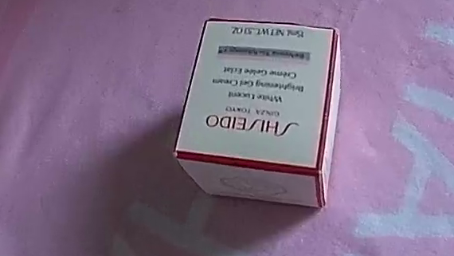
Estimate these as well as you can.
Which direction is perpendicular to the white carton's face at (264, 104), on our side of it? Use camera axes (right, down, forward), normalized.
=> x=-0.21, y=-0.37, z=-0.91
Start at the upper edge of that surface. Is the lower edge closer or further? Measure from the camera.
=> closer
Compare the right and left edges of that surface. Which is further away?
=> the left edge
